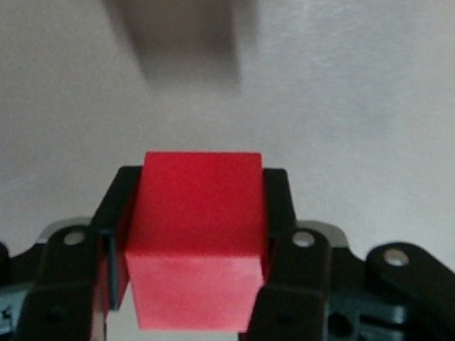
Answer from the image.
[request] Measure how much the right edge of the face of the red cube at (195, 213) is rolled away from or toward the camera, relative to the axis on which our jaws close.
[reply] away by 1°
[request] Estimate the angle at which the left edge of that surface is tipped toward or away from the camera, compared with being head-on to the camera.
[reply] away by 4°
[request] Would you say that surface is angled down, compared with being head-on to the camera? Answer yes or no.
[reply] no
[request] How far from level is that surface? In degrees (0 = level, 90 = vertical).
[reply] 87°
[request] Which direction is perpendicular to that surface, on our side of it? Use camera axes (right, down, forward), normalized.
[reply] (-0.02, -0.69, -0.73)
